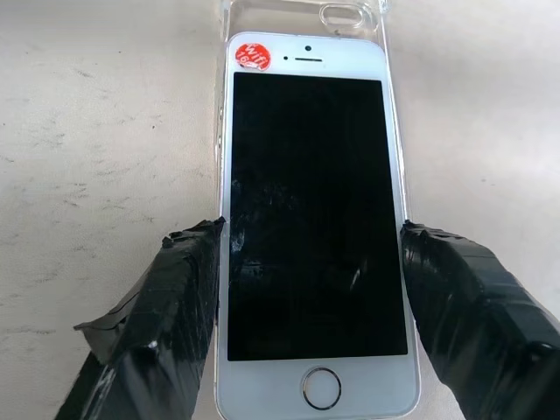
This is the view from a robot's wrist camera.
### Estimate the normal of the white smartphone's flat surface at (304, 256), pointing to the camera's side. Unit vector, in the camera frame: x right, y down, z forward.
(0.11, -0.28, -0.95)

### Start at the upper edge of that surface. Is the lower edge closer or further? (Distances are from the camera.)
Closer.

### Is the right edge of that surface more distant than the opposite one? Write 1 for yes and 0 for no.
1

